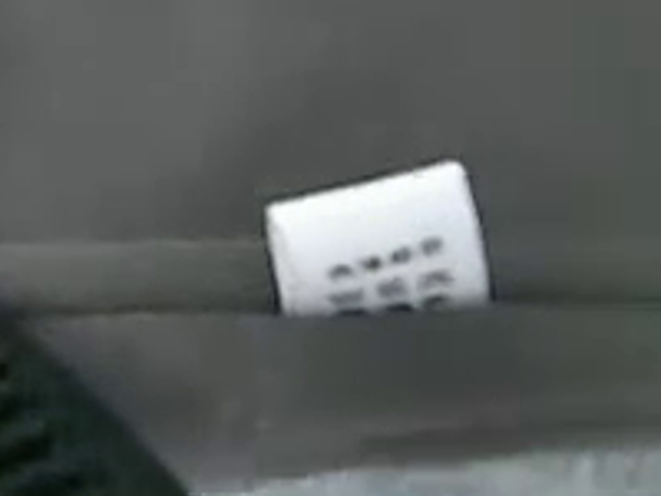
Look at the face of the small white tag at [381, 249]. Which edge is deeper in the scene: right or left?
Right
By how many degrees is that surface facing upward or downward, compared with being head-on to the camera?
16 degrees down
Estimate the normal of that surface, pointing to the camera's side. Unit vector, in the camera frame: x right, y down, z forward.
x=0.34, y=0.25, z=-0.91
